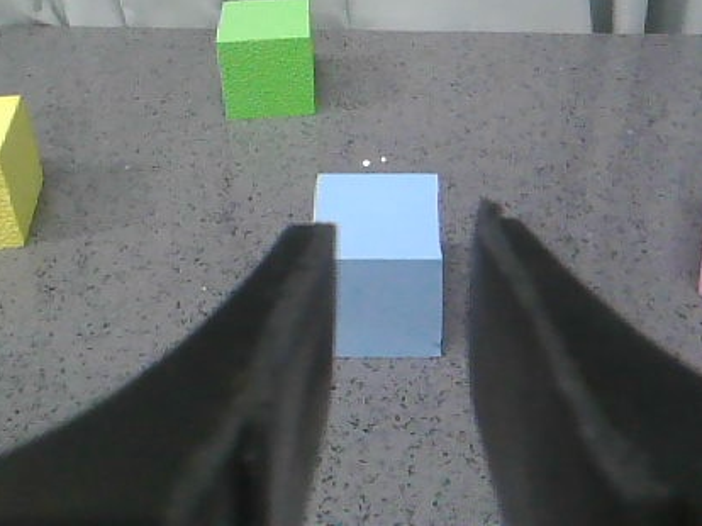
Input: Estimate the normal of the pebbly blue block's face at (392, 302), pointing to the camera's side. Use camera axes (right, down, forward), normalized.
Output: (-0.06, 0.69, -0.72)
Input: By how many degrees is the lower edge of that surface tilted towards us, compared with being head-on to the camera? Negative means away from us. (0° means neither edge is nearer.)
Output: -47
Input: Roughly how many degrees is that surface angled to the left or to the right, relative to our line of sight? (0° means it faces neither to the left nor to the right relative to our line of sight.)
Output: 2 degrees left.
